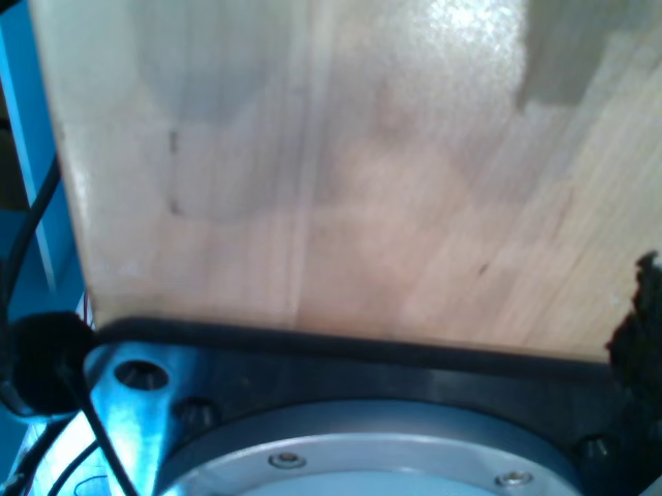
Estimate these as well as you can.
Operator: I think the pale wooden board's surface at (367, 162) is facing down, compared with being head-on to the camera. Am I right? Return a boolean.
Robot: True
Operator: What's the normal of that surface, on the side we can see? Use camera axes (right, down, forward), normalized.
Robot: [-0.01, 0.68, -0.74]
